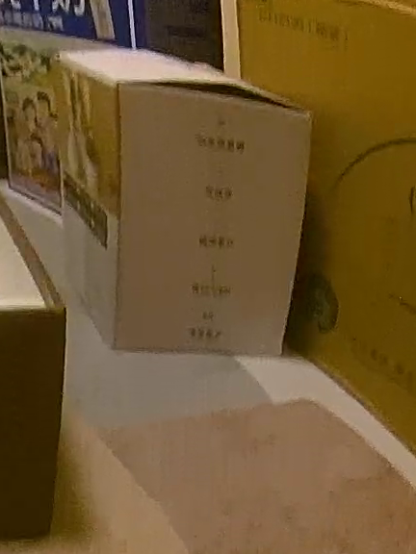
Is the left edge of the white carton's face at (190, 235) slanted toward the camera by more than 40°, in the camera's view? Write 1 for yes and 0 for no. 0
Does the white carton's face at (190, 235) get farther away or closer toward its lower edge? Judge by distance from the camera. Farther away.
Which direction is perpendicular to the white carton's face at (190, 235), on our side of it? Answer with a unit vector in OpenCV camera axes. (0.38, 0.40, -0.83)
